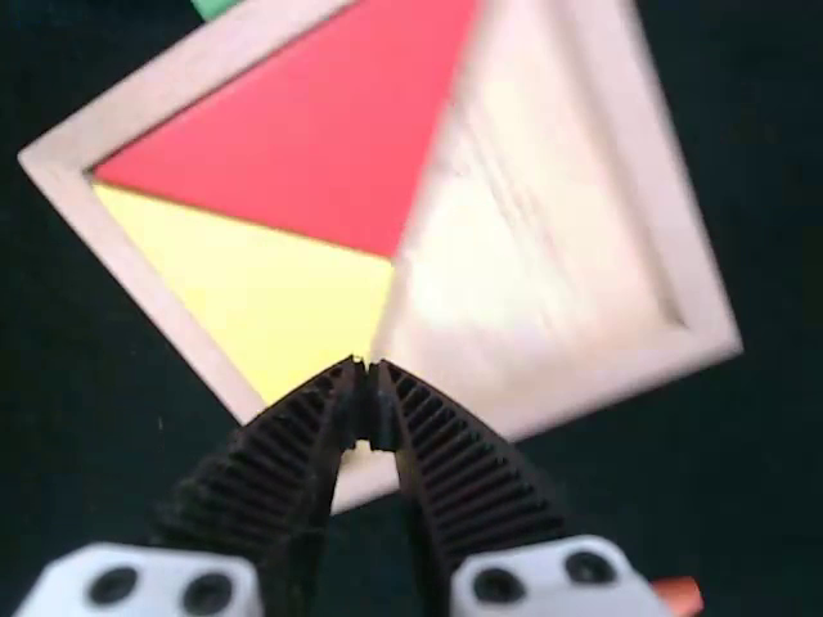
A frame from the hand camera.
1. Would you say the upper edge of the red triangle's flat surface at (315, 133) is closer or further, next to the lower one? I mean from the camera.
closer
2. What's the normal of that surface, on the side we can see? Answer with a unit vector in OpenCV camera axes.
[0.02, 0.47, -0.88]
